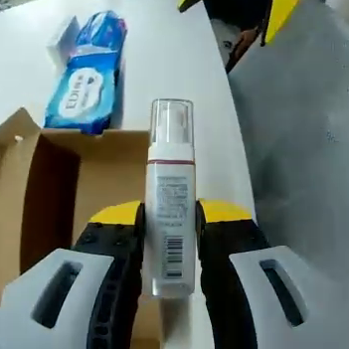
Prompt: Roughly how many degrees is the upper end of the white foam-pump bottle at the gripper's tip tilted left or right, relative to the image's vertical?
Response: 0°

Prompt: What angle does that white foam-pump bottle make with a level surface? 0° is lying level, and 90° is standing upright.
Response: 4°

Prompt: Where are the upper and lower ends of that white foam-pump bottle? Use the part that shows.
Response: 169,98 and 171,298

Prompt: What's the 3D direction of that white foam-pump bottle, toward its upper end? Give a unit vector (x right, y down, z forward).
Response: (-0.01, -0.98, 0.21)

